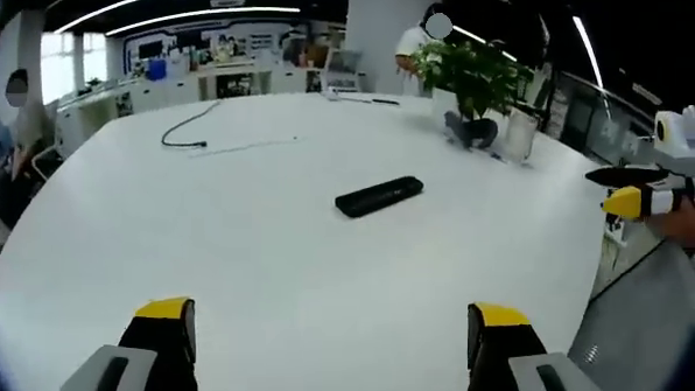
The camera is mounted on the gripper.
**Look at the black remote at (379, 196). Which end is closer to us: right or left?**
The left end.

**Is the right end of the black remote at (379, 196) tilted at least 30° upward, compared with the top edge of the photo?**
No.

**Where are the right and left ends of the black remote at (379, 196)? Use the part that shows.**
(421, 180) and (337, 211)

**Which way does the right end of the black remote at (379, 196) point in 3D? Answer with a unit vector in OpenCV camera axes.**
(0.82, -0.26, 0.52)

